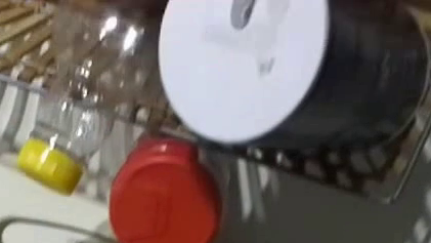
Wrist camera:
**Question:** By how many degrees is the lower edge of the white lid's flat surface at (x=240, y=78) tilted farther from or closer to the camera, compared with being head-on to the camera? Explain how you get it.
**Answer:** Normal (right, down, forward): x=-0.54, y=-0.01, z=-0.84
Result: Closer to the camera by 4°

